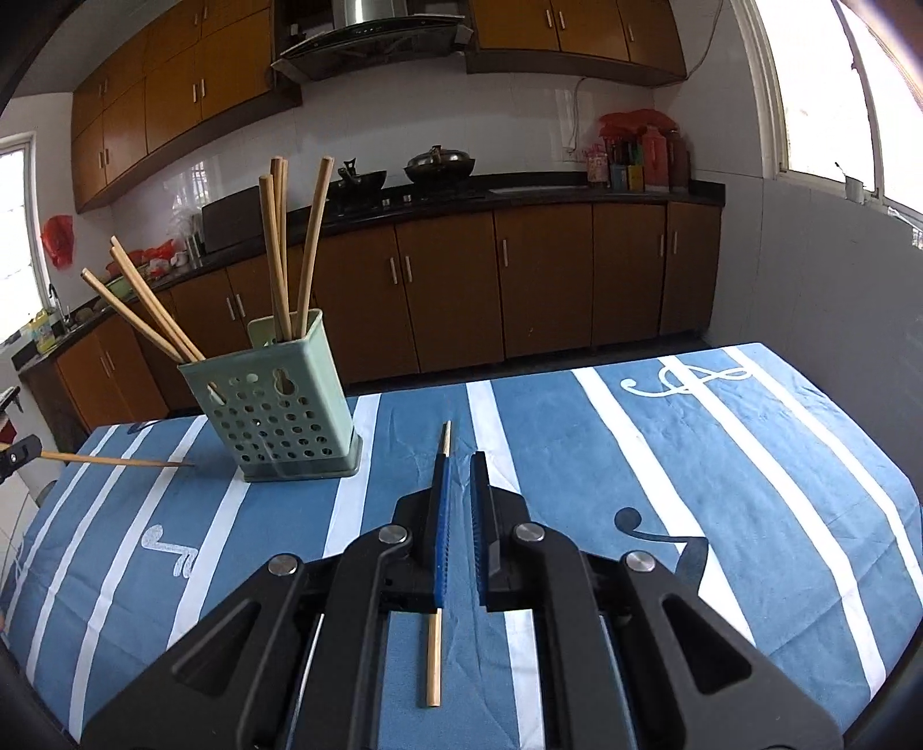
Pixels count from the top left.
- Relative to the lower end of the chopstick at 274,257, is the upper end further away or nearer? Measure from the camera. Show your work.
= Ends: upper 267,174; lower 287,341
Axis, lower to upper (right, down, forward): (0.21, -0.63, -0.75)
Result: nearer
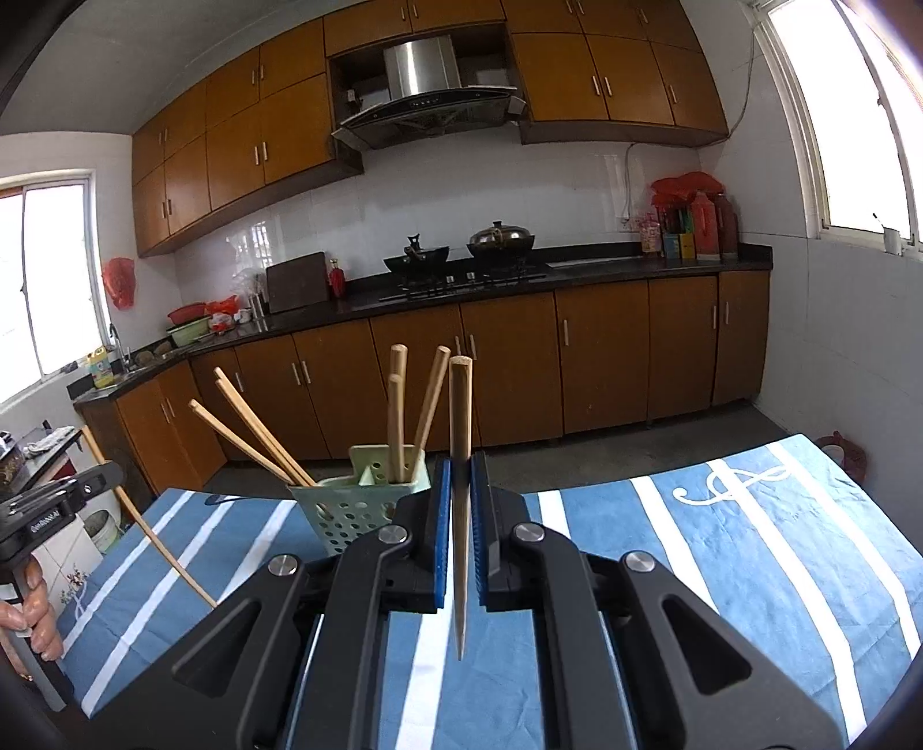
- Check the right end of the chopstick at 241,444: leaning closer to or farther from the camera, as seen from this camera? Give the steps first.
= Ends: right 295,484; left 189,401
Axis, left to right (right, down, forward): (0.44, 0.64, 0.63)
Result: farther from the camera
